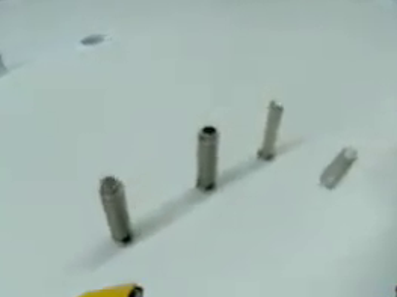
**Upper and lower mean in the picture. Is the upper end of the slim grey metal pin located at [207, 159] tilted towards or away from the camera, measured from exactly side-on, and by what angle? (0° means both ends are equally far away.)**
towards by 43°

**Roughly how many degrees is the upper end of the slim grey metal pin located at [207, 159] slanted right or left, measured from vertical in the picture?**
right by 2°

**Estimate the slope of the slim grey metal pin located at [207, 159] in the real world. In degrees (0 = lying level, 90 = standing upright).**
89°

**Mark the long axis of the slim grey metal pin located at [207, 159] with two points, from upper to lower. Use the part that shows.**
[209, 127] and [206, 190]

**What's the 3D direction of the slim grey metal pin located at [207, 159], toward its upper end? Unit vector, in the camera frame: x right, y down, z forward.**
[0.01, -0.76, -0.65]

